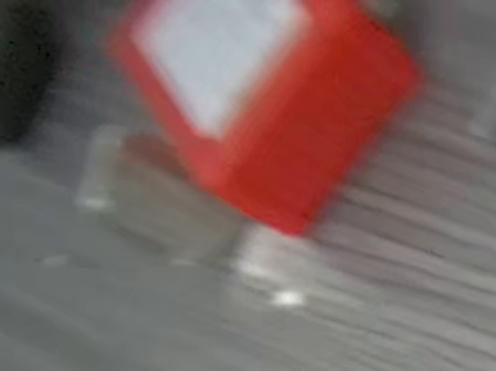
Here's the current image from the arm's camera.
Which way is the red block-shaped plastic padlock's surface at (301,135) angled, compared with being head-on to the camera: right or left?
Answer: right
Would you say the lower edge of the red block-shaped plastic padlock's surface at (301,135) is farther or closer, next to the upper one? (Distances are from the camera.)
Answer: farther
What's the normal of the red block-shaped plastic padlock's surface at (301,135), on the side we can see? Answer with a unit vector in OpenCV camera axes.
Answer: (0.27, 0.55, -0.79)
